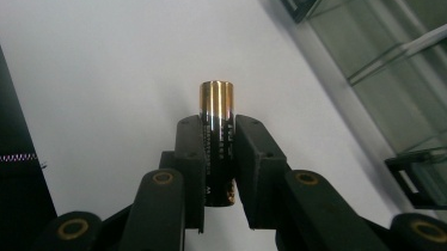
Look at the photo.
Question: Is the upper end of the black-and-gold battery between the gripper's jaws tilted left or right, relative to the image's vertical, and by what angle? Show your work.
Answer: Ends: upper <218, 81>; lower <220, 206>
Result: 1° left

